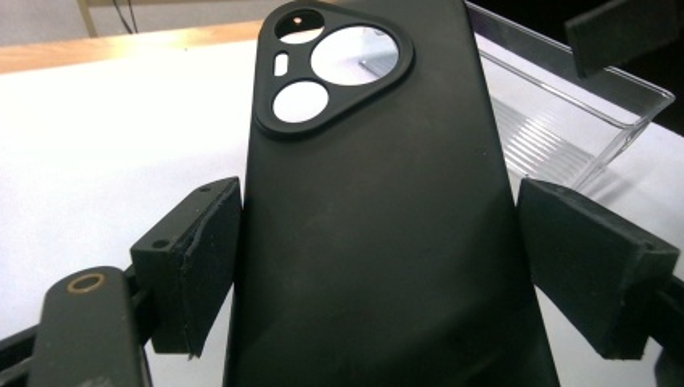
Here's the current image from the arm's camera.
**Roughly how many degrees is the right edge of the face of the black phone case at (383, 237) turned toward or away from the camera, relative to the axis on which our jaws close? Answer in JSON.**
{"direction": "toward", "degrees": 5}

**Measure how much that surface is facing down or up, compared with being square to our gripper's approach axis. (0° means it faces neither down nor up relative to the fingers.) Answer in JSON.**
{"direction": "up", "degrees": 38}

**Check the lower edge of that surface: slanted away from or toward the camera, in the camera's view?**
toward

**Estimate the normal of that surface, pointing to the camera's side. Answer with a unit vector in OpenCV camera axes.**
x=-0.08, y=-0.35, z=-0.93

